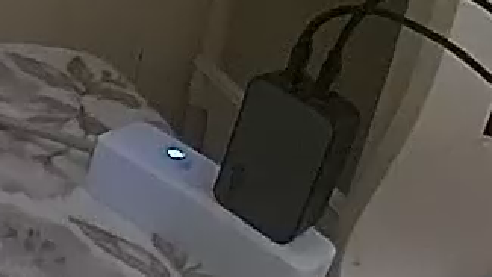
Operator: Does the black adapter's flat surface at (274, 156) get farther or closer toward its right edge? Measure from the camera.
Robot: Closer.
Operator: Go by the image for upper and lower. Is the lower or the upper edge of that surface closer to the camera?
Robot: The upper edge.
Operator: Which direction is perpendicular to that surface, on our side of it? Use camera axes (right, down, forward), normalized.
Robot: x=-0.40, y=0.24, z=-0.88
